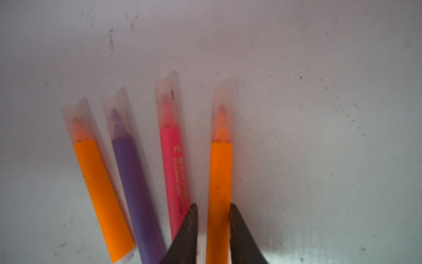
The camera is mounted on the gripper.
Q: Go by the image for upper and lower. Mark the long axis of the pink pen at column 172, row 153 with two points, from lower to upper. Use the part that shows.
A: column 181, row 236 and column 163, row 78
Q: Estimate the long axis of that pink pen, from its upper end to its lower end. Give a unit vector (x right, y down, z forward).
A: (0.15, 0.98, -0.10)
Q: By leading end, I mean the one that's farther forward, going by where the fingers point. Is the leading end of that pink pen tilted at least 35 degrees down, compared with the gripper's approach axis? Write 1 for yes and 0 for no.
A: 0
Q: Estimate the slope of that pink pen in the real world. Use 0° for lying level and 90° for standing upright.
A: 0 degrees
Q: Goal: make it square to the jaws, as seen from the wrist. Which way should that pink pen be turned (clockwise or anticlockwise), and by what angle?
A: Turn it 10 degrees clockwise
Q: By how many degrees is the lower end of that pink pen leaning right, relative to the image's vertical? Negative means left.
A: 7
